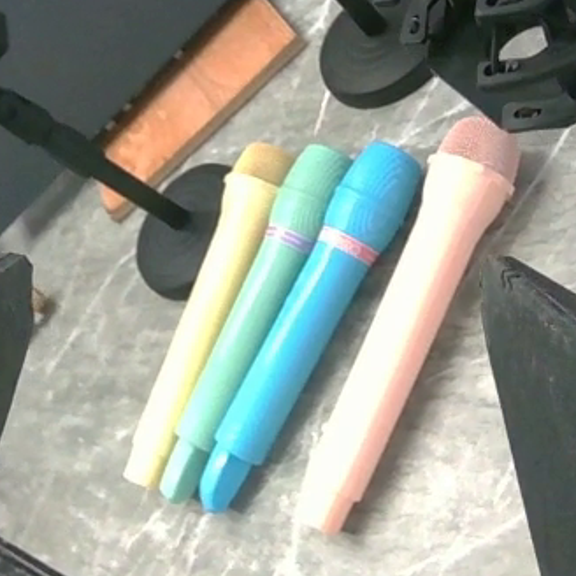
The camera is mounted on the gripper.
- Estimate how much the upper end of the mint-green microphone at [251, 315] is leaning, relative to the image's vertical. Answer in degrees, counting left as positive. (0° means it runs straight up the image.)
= -25
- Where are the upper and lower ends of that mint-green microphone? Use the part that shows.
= [330, 147] and [165, 498]
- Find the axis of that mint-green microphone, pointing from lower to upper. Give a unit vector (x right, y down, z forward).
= x=0.43, y=-0.90, z=0.04
